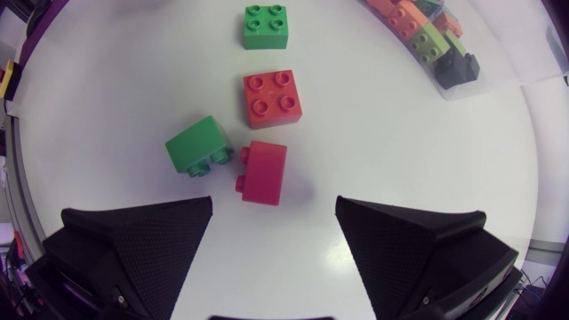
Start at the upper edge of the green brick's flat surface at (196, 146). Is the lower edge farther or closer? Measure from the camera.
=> closer
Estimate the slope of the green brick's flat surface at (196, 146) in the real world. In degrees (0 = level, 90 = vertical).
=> 1 degree
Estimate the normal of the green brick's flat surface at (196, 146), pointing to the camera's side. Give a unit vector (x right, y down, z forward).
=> x=0.09, y=-0.08, z=-0.99
